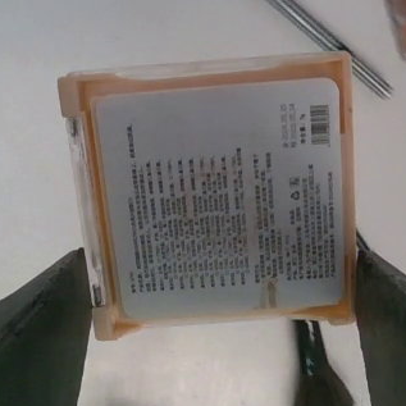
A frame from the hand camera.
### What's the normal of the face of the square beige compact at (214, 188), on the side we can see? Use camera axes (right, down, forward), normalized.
(0.01, 0.28, -0.96)

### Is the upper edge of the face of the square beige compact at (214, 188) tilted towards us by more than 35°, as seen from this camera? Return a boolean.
false

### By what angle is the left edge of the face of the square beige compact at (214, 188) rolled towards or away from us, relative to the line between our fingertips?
3° towards

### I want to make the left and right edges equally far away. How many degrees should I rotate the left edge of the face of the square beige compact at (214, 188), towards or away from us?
turn it 2° away from us

